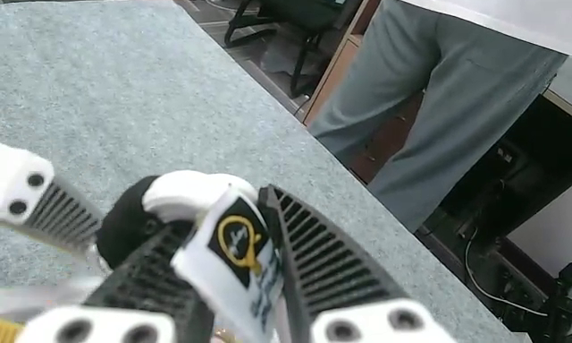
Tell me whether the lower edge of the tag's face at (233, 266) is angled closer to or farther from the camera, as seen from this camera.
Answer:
closer
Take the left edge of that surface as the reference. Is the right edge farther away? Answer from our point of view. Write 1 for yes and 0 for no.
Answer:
1
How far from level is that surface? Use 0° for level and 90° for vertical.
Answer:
33 degrees
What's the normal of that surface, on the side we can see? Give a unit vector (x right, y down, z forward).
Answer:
x=0.80, y=-0.32, z=-0.50
